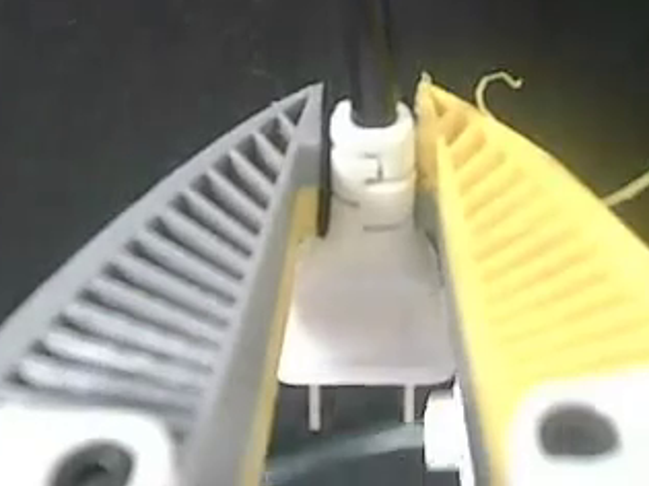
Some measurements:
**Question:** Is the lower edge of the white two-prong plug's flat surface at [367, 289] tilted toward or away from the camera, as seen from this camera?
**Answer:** away

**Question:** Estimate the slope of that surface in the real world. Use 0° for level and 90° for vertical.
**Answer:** 29 deg

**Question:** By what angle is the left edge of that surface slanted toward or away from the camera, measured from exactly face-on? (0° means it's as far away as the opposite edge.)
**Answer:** 2 deg away

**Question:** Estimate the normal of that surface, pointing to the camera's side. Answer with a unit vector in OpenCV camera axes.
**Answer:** x=-0.07, y=0.47, z=-0.88

